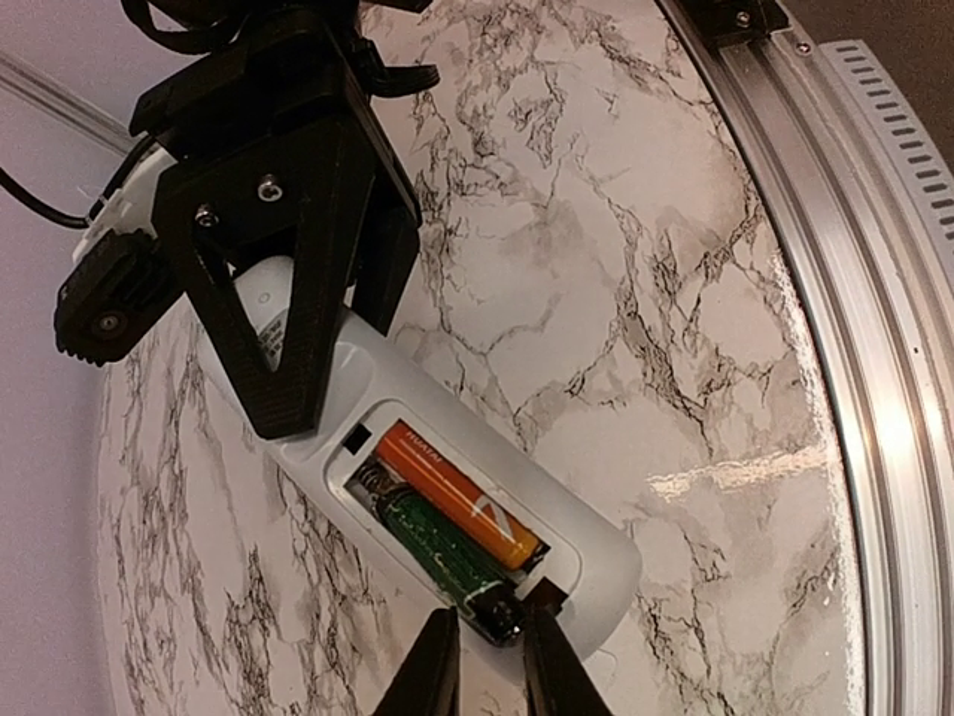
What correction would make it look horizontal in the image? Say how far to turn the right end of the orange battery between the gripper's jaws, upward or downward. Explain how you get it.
Ends: right (537, 562); left (385, 435)
Result: Turn it up by 40°.
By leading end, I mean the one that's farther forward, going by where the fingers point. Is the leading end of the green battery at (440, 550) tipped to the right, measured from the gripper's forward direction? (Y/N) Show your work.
Ends: upper (364, 463); lower (520, 632)
Axis, lower to upper (right, down, forward): [-0.68, -0.61, 0.42]
Fingers: [0.02, -0.39, 0.92]
Result: N
